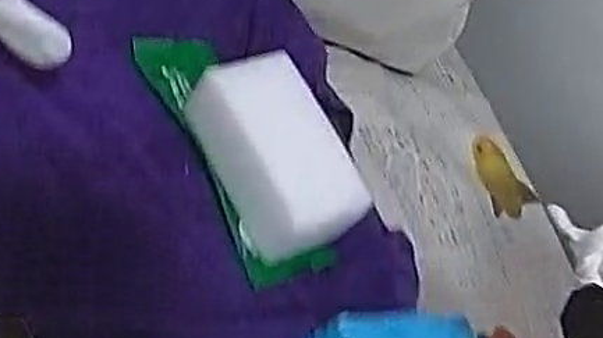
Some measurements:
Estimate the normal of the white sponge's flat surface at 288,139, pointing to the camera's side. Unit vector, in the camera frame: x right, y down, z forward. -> [0.50, -0.45, -0.74]
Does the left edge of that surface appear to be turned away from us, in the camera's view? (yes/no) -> no
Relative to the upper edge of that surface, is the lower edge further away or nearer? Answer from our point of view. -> nearer
